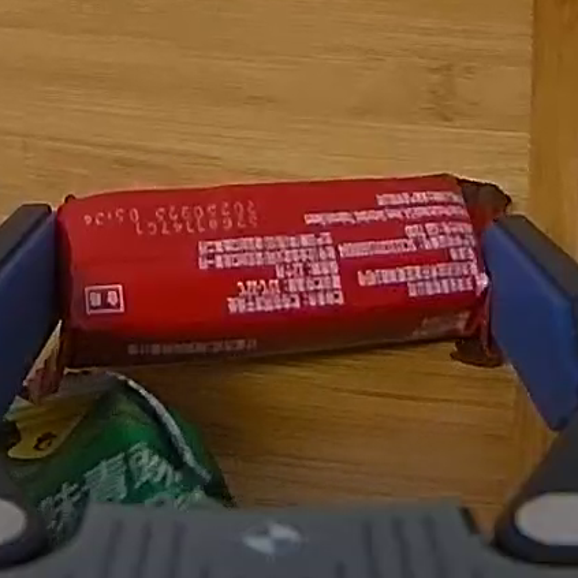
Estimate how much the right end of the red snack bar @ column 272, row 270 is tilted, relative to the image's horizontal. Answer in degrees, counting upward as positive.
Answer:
3
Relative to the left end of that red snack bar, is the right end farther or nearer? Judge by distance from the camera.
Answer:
farther
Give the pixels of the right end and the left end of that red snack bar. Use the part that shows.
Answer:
column 483, row 254 and column 60, row 278
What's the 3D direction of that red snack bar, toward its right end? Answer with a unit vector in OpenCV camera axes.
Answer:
x=0.98, y=-0.06, z=0.18
